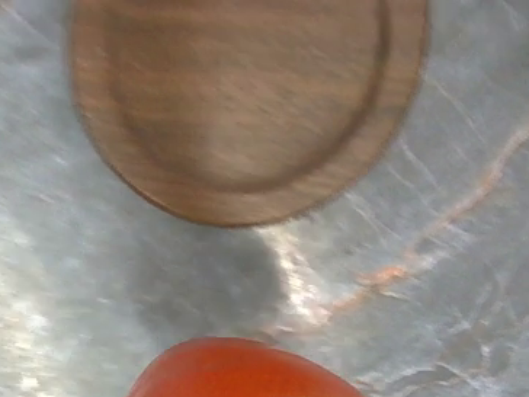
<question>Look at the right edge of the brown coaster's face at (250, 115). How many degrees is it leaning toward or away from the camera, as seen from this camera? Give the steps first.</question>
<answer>Normal (right, down, forward): [0.15, 0.13, -0.98]
Result: Away from the camera by 7 deg</answer>
